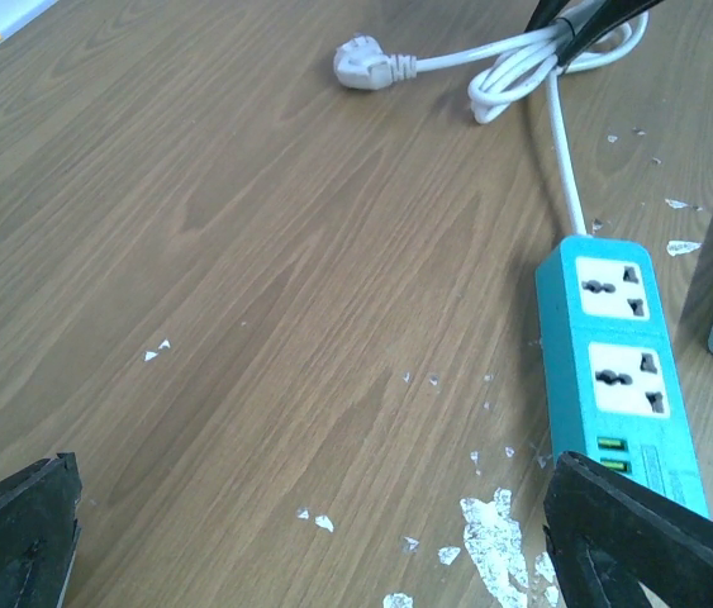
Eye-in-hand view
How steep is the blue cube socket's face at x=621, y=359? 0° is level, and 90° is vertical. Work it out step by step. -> Normal (right, down, forward): (0.06, -0.49, -0.87)
Up: (0.11, -0.45, -0.89)
Result: 4 degrees
